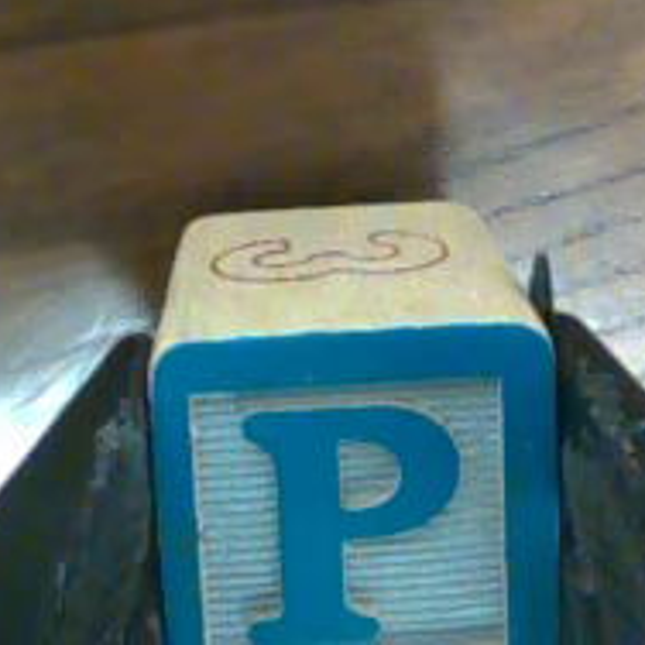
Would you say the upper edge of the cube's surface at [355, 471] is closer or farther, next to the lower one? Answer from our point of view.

Closer

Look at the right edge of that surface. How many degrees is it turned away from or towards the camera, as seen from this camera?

4° away

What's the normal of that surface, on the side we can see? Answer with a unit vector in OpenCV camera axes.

[0.03, 0.29, -0.96]

